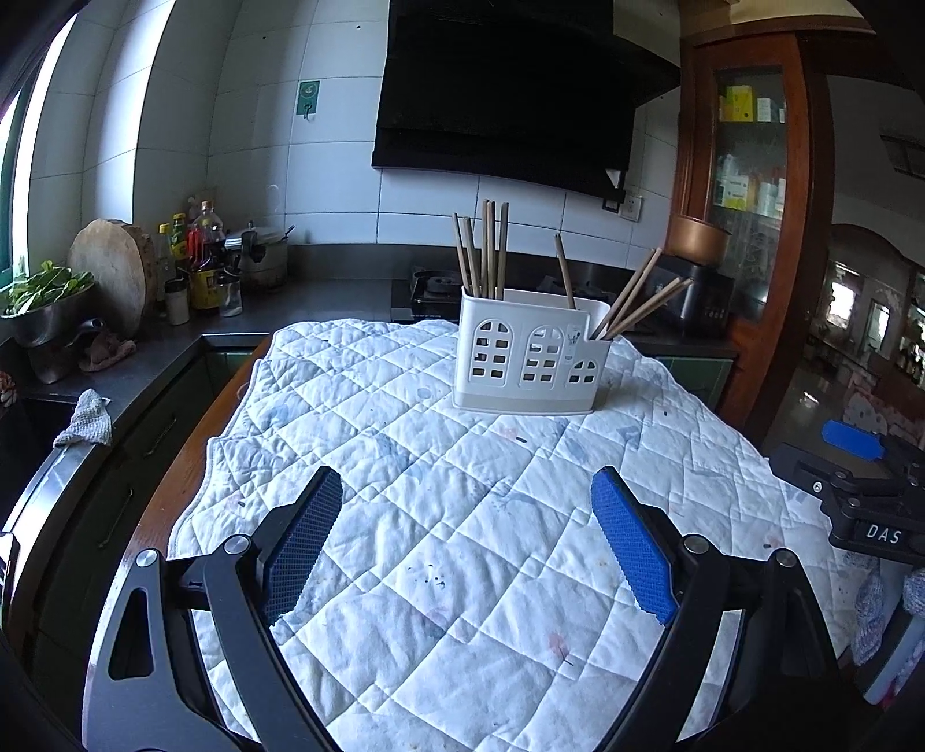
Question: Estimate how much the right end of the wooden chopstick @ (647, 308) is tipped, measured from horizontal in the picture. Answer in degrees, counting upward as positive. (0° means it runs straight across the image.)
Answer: 36

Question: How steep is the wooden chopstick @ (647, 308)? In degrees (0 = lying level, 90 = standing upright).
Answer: 52 degrees.

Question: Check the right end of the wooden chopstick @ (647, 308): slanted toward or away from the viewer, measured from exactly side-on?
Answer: Toward the viewer.

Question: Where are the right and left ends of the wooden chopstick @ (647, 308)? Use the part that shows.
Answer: (690, 276) and (603, 340)

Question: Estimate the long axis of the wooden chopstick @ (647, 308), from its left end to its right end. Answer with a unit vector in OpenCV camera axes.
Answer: [0.53, -0.46, -0.71]

